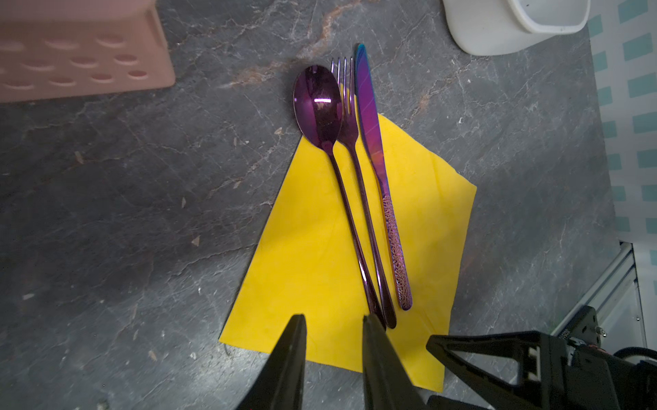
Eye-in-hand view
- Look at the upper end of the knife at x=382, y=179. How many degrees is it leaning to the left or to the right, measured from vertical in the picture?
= left by 11°
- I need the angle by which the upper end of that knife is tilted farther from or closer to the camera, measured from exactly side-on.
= closer by 4°
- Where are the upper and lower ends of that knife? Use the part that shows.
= x=355, y=46 and x=408, y=309
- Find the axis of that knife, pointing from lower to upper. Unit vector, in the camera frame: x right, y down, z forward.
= x=-0.23, y=-0.97, z=-0.10
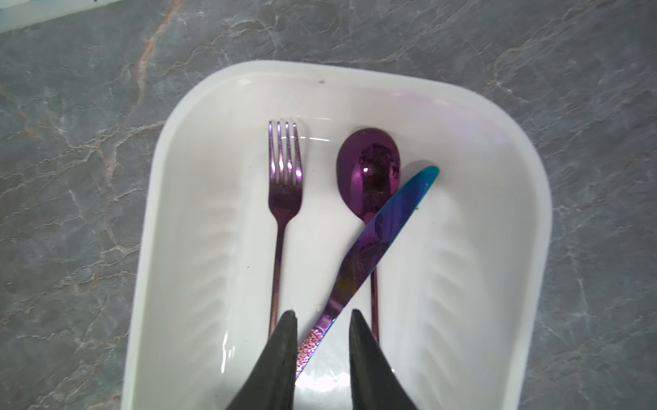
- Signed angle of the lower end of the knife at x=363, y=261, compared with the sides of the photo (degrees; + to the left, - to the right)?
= 33
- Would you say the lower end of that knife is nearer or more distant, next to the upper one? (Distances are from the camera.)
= more distant
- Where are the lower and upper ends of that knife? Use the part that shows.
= x=290, y=371 and x=428, y=161
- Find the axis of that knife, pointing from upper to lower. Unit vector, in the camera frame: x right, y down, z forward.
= x=-0.54, y=0.83, z=0.14
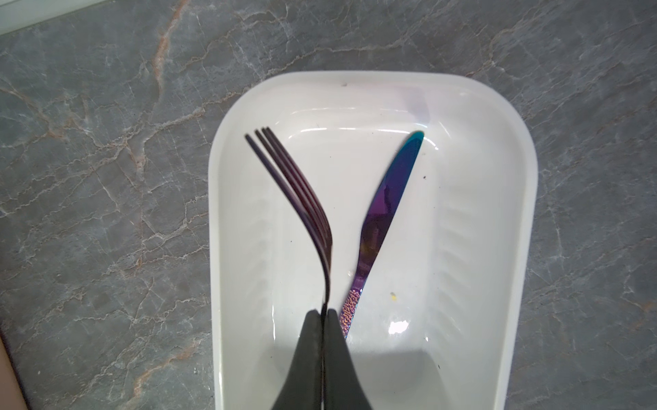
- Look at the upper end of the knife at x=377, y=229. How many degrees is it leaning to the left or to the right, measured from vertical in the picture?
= right by 20°
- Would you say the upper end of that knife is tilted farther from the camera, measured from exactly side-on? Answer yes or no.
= no
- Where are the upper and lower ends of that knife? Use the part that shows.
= x=413, y=129 and x=338, y=333
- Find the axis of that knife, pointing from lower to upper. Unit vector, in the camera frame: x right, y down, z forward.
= x=0.32, y=-0.93, z=-0.19
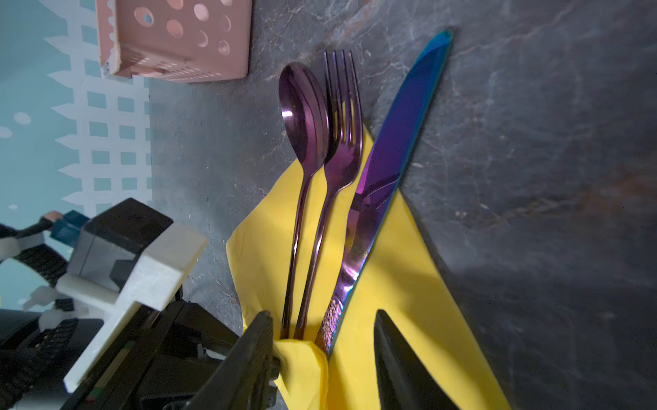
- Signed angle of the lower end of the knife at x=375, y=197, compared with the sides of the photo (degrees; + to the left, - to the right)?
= 20
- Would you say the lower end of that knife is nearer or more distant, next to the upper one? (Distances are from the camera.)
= more distant
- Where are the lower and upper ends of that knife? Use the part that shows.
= x=319, y=351 and x=437, y=27
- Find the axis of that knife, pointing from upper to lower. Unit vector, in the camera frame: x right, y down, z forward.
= x=-0.28, y=0.89, z=0.36
